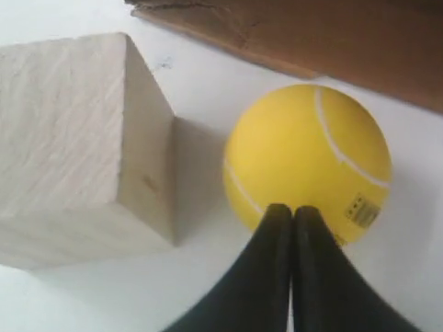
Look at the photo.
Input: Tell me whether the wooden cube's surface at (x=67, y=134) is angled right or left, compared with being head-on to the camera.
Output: Left
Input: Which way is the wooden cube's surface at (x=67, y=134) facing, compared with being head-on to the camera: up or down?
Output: Up
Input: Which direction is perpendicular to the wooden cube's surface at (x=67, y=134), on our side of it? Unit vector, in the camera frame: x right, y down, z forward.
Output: [-0.16, -0.39, -0.91]
